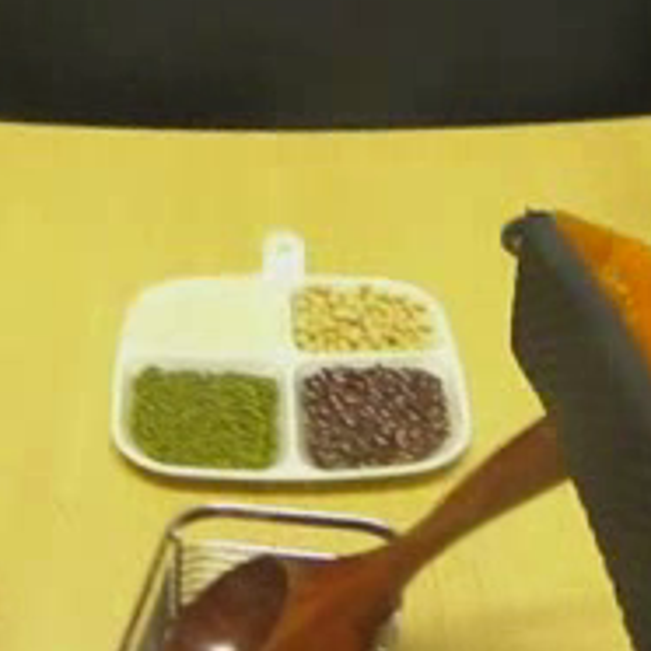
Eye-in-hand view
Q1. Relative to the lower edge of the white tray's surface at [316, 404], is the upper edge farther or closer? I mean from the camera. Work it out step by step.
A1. Normal (right, down, forward): x=0.04, y=-0.72, z=-0.70
Result: farther

